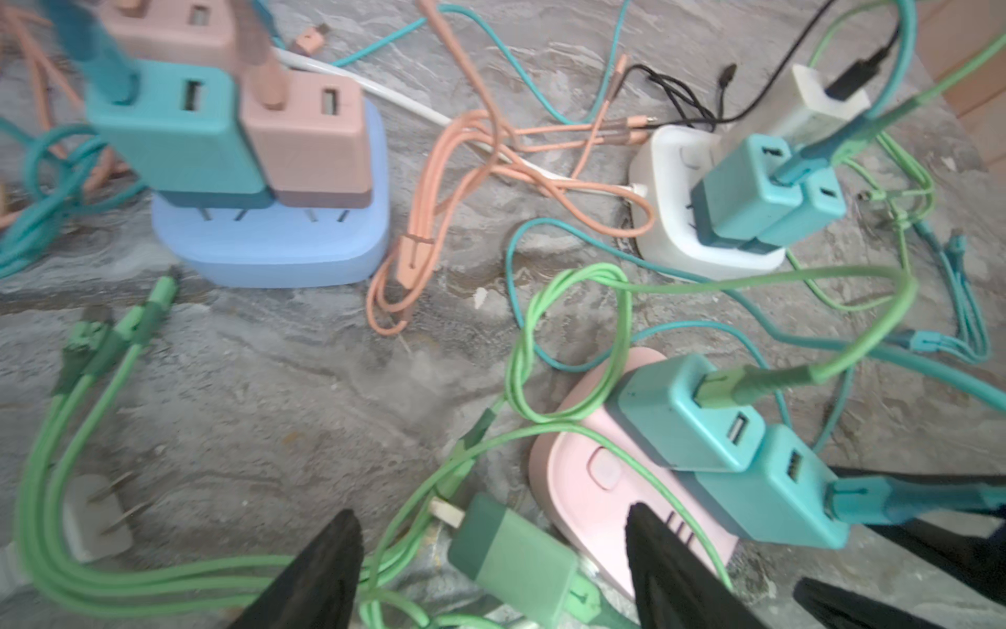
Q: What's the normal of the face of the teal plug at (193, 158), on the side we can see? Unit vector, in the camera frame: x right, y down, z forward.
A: (0.16, 0.95, -0.28)
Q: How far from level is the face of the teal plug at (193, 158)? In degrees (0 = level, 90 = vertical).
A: 90°.
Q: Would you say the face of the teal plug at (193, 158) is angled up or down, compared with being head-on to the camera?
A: Down.
